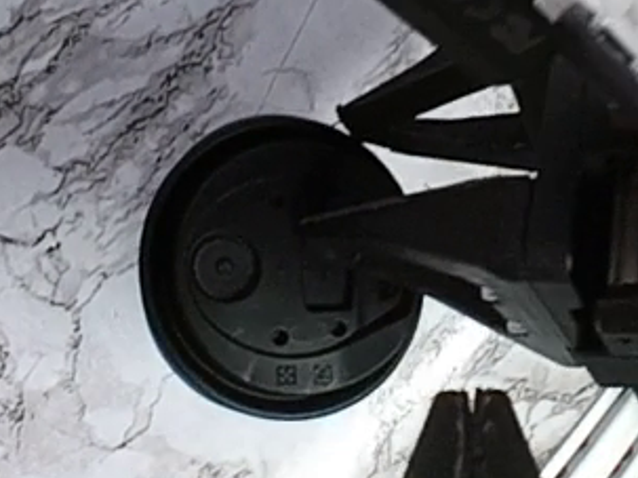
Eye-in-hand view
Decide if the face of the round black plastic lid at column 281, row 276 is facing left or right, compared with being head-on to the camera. right
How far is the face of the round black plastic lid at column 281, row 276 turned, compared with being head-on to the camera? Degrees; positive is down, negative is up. -1
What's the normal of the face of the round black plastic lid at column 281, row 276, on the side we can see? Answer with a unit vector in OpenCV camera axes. x=0.28, y=-0.07, z=-0.96
